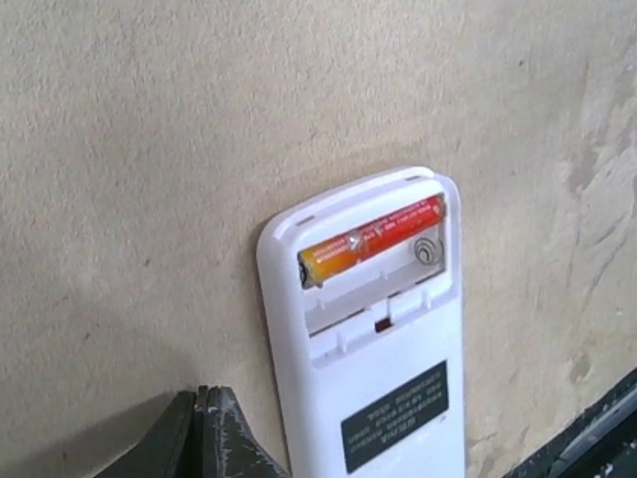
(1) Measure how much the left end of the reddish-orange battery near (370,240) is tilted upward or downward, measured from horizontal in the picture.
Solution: down by 25 degrees
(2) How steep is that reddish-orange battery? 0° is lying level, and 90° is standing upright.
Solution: 1 degree
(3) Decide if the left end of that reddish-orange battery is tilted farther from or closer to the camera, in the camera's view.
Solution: closer
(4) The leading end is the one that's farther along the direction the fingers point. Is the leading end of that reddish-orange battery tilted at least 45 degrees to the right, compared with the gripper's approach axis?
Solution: yes
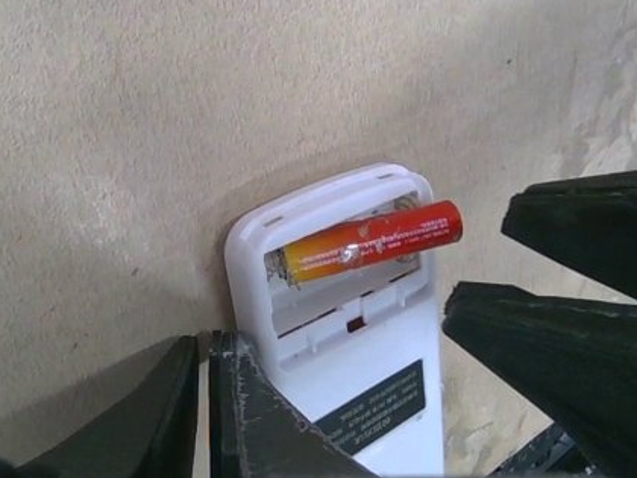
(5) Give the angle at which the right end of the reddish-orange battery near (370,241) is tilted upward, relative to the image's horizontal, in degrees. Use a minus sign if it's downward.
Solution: 15
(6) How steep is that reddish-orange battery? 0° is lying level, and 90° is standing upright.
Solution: 15 degrees
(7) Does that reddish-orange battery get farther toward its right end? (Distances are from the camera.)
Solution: yes
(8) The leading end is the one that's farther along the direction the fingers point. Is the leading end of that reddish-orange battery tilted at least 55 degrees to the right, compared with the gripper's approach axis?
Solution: yes
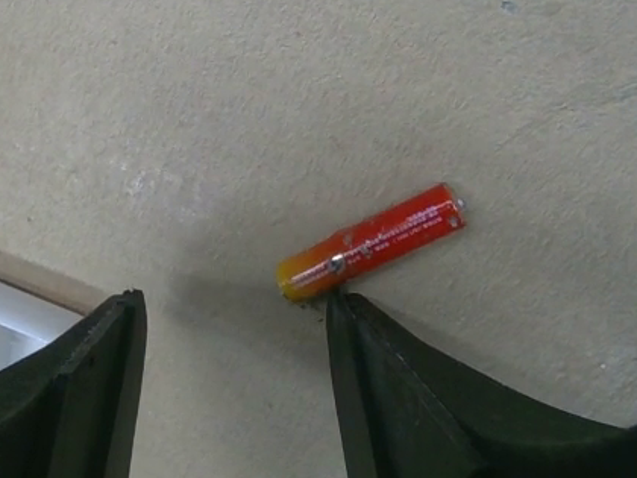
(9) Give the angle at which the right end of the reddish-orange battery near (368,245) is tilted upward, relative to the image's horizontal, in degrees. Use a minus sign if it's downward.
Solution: 25
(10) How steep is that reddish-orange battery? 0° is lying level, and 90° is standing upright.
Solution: 1 degree
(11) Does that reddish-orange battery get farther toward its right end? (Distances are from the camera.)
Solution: no
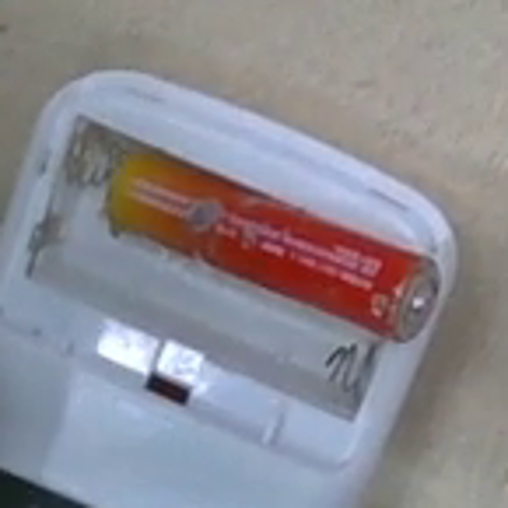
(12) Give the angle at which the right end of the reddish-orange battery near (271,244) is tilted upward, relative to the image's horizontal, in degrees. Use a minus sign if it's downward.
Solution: -23
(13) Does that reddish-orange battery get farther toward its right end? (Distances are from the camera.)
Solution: no
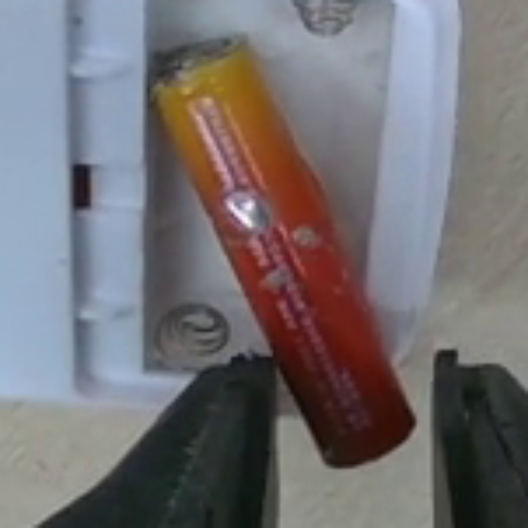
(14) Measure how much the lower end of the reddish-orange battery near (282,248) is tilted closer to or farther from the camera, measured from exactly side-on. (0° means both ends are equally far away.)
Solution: farther by 14 degrees
